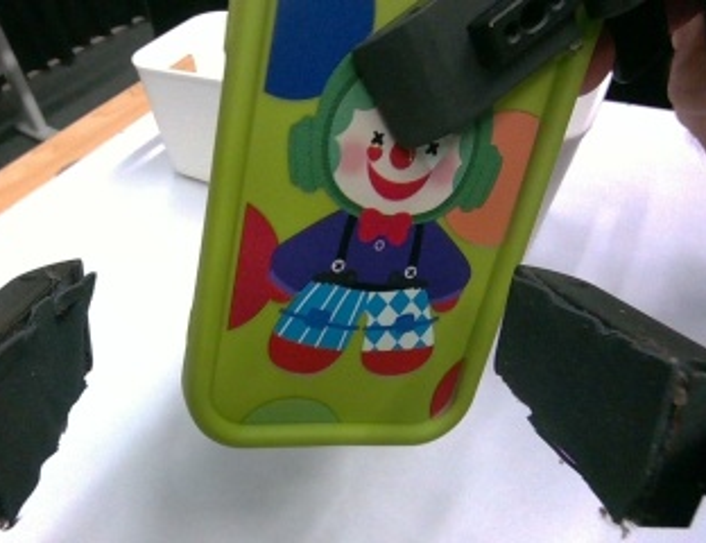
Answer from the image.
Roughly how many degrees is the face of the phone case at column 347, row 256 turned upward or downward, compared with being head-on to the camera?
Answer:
down by 20 degrees
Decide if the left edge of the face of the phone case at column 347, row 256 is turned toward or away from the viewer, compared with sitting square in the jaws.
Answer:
toward
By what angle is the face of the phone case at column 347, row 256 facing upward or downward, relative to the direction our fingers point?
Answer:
down by 2 degrees
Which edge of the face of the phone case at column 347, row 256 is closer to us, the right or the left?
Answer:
left
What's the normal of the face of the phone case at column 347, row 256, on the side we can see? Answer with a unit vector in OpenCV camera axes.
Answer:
x=0.36, y=0.35, z=-0.87
